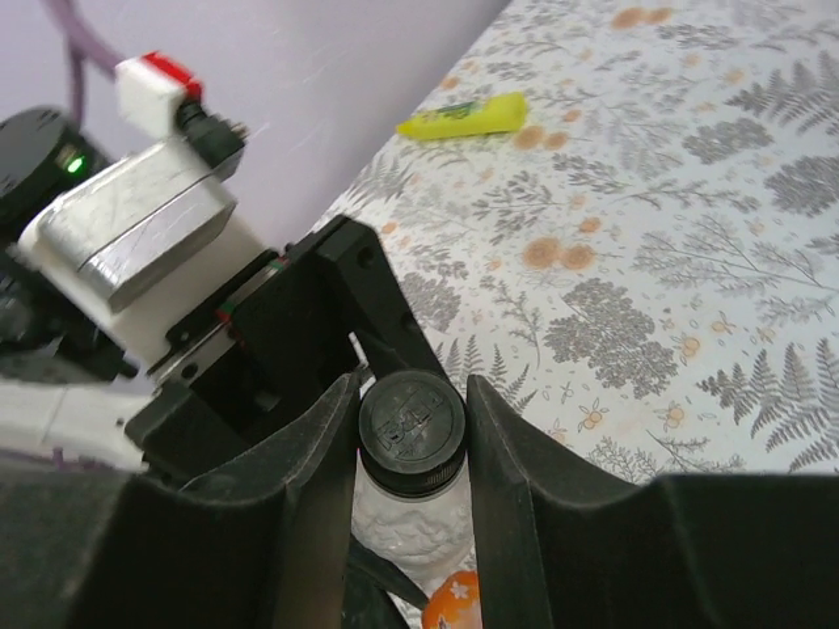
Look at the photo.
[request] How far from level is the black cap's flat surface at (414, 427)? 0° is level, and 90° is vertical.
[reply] 29 degrees
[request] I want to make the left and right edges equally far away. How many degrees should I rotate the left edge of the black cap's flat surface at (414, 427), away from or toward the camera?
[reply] turn it 4 degrees toward the camera
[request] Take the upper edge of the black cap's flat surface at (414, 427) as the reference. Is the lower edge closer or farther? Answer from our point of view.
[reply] closer
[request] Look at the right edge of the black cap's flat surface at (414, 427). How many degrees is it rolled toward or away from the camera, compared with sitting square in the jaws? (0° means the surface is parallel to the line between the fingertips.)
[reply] 3 degrees toward the camera
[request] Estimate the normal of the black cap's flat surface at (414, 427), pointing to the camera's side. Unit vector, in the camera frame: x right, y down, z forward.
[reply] (-0.05, -0.43, -0.90)
